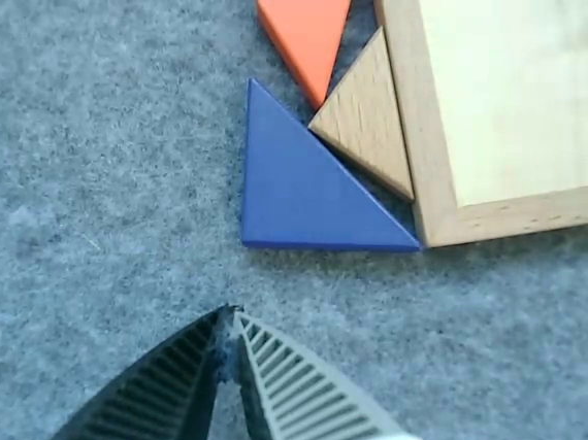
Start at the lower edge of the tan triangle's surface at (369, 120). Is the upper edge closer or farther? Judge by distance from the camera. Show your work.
Normal (right, down, forward): [0.03, -0.11, -0.99]
Result: Farther.
